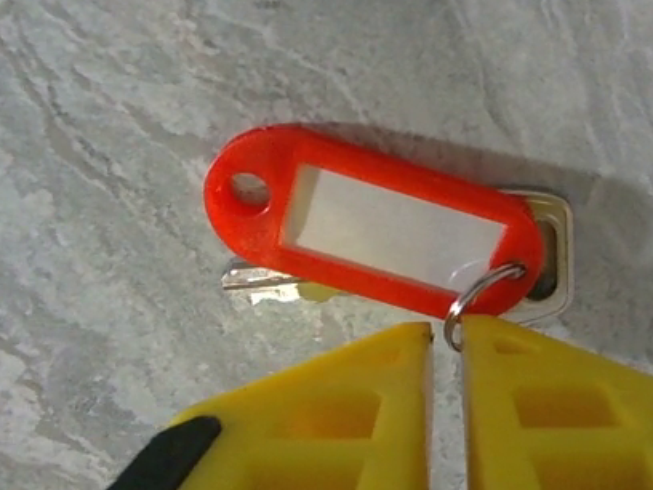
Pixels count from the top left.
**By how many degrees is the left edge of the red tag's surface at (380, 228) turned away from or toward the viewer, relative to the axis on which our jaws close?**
Toward by 3 deg

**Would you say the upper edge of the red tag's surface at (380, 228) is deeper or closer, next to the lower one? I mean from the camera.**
Closer

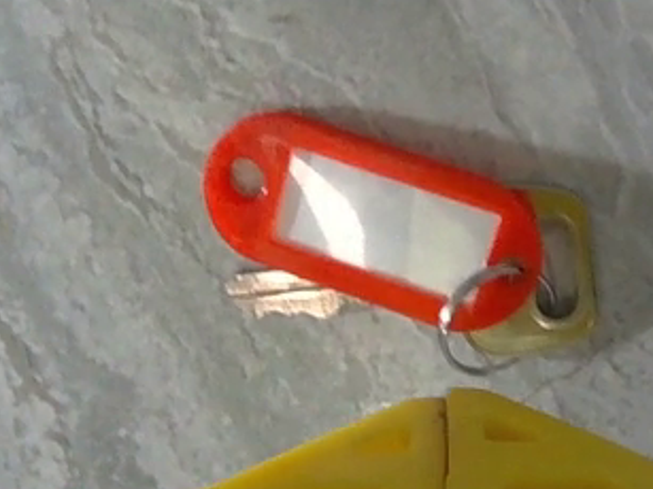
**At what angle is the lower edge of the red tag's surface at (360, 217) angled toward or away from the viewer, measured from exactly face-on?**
Away by 17 deg

